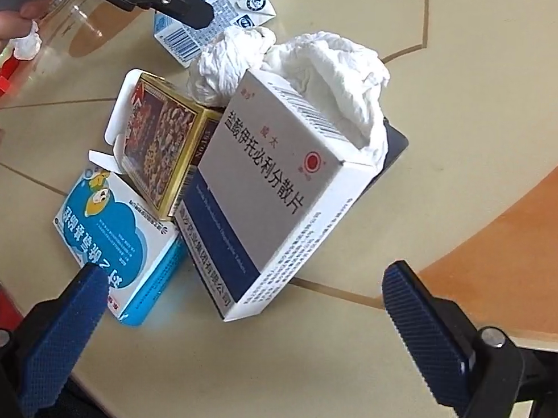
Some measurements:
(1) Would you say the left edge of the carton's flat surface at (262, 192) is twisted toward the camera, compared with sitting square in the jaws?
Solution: Nope
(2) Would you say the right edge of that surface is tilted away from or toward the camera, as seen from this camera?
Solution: Toward the camera
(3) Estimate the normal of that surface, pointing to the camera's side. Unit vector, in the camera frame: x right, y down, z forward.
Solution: (-0.71, 0.01, -0.71)
